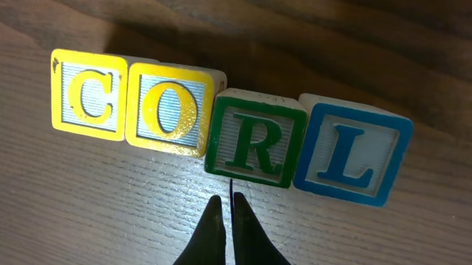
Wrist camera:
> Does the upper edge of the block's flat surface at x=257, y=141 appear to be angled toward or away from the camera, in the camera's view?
Toward the camera.
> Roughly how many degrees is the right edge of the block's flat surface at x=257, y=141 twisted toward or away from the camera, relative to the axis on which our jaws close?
Toward the camera by 9°.
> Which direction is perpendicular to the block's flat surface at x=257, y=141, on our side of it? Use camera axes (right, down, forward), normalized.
(-0.09, 0.22, -0.97)
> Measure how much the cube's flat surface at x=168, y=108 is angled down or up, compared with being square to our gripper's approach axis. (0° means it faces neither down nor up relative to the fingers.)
Up by 13°.
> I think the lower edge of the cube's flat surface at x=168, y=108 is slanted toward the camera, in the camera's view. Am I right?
No.
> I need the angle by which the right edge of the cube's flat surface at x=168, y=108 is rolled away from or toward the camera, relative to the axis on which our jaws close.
Toward the camera by 8°.
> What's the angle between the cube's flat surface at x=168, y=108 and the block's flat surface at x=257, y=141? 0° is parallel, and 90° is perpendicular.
0°.
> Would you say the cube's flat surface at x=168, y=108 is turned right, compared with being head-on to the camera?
No.
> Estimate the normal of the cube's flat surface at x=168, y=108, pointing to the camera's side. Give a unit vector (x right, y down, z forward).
(-0.09, 0.23, -0.97)
